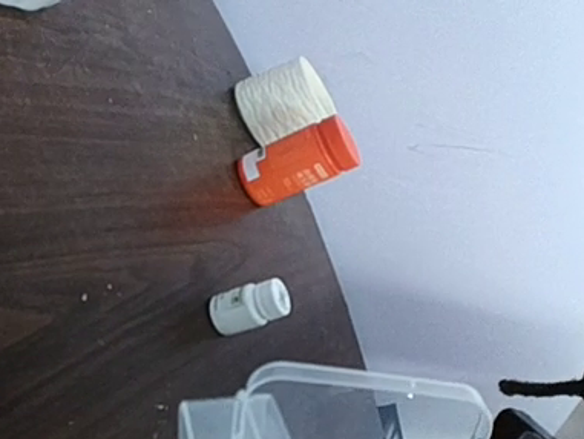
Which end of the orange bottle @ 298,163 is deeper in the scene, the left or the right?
left

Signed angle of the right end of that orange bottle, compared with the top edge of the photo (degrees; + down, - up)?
-25

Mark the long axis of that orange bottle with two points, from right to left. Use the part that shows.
352,138 and 244,189

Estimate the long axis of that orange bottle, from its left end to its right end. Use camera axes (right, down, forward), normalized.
x=0.87, y=-0.39, z=-0.31

